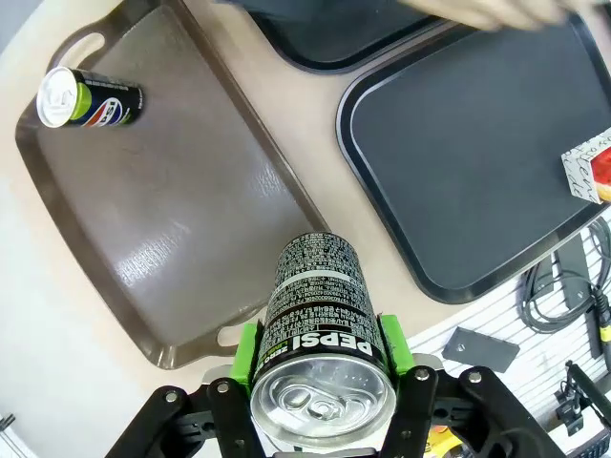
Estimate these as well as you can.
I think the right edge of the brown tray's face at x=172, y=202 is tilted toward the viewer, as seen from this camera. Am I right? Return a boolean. true
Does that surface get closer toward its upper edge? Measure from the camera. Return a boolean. true
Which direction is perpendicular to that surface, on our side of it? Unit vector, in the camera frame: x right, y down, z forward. x=-0.08, y=0.27, z=-0.96
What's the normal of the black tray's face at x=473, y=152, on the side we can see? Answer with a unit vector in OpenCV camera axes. x=-0.08, y=0.27, z=-0.96
